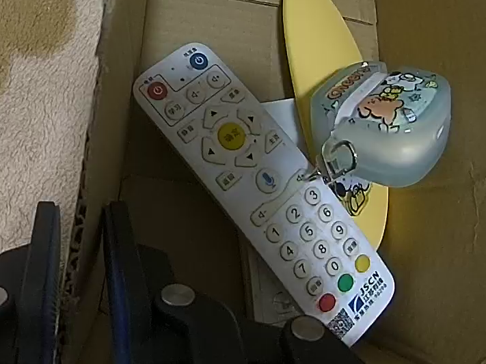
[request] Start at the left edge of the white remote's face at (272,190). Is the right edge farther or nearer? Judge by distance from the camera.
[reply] Farther
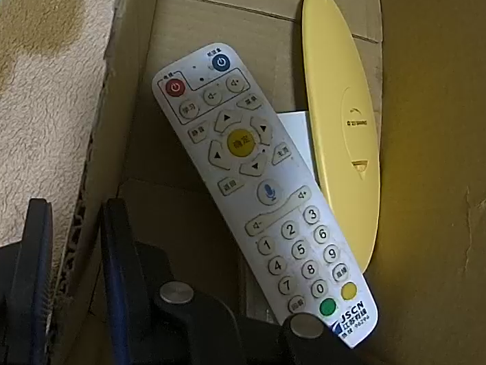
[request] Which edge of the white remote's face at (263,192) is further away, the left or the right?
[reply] The right edge
